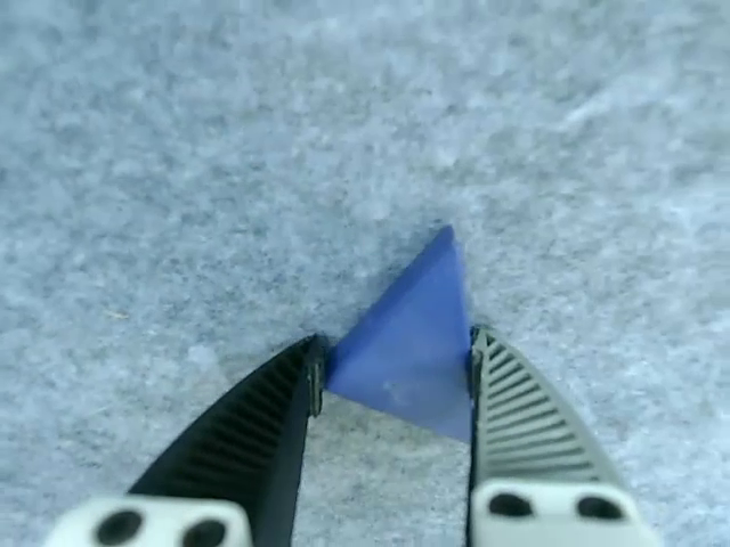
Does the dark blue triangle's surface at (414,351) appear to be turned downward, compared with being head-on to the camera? yes
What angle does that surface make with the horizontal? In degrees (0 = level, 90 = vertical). 4°
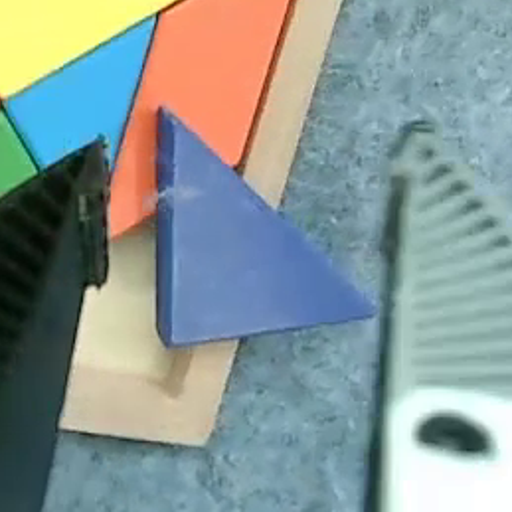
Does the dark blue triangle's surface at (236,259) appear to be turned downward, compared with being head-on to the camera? yes
